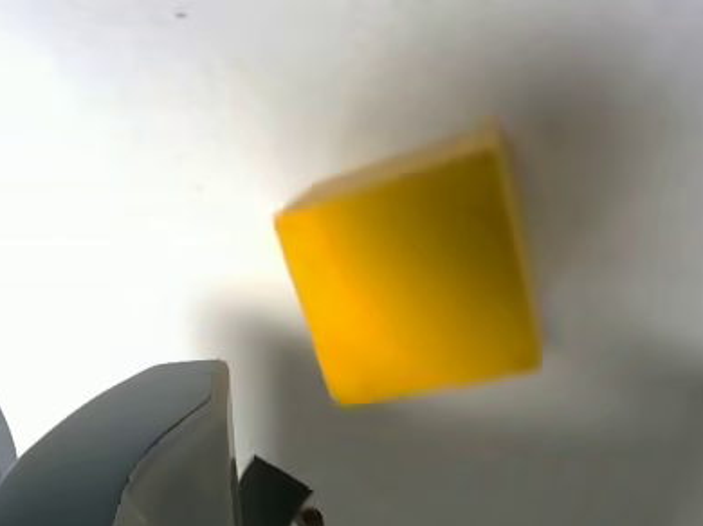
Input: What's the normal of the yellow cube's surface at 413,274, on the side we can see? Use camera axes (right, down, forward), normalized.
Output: (-0.18, 0.26, -0.95)
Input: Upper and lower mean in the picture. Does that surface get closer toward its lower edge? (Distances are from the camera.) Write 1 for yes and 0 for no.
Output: 0
